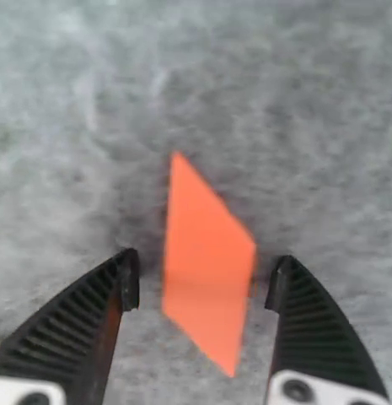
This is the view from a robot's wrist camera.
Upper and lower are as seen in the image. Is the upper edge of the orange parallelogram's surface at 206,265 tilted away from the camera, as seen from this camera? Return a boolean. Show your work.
Normal (right, down, forward): x=0.04, y=0.30, z=-0.95
Result: False
